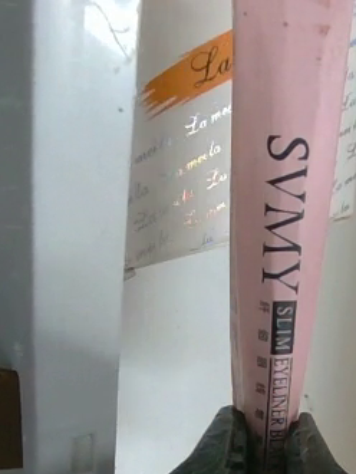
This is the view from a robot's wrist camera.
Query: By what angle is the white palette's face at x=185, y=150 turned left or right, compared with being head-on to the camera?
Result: 28° right
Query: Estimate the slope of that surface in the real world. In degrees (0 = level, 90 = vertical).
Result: 3°
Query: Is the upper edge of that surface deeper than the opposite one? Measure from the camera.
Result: no
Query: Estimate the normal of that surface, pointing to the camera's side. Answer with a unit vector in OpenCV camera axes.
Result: x=0.45, y=0.34, z=-0.83
